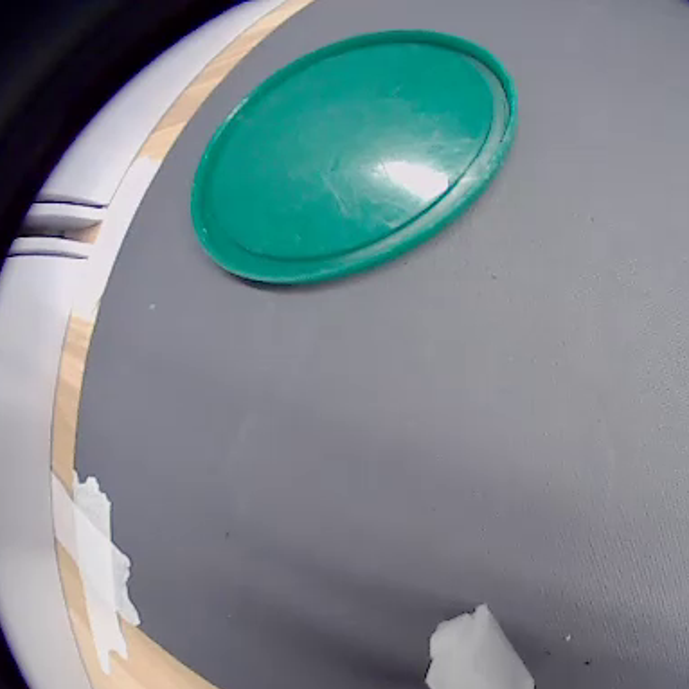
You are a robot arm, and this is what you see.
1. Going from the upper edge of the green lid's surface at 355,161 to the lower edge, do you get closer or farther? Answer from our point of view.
closer
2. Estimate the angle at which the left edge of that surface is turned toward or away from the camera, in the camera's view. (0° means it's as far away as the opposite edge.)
away from the camera by 22 degrees
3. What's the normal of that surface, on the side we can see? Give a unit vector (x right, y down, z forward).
x=-0.35, y=-0.09, z=-0.93
